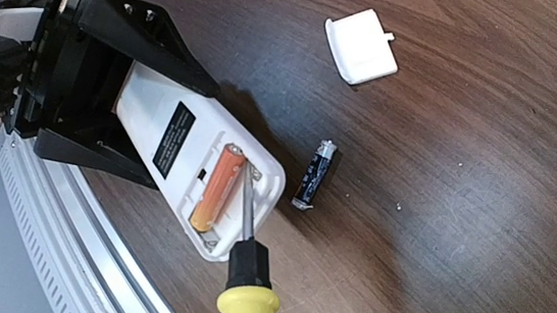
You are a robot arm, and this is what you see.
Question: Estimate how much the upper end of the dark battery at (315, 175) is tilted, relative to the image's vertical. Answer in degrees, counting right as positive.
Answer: 25

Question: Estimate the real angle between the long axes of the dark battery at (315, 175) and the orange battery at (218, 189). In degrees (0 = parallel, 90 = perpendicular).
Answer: 20 degrees

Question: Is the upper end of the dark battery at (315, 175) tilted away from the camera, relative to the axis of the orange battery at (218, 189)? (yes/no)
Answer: yes

